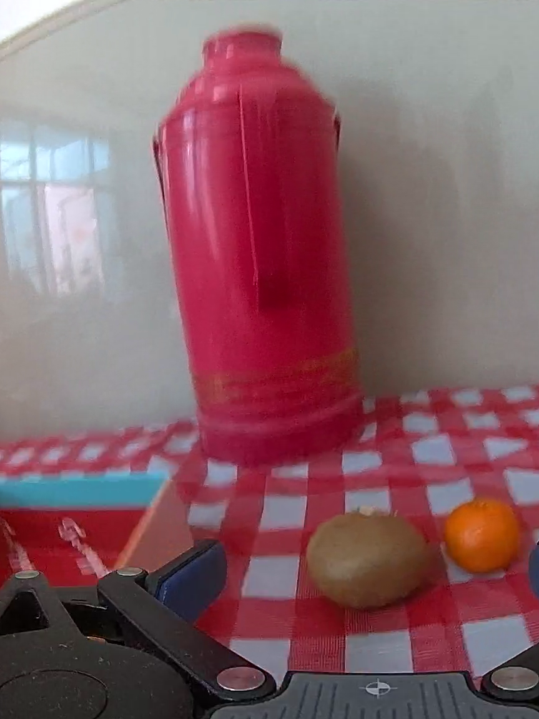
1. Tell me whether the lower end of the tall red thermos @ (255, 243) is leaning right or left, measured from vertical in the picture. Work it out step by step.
Ends: lower (294, 462); upper (232, 28)
Result: Right.
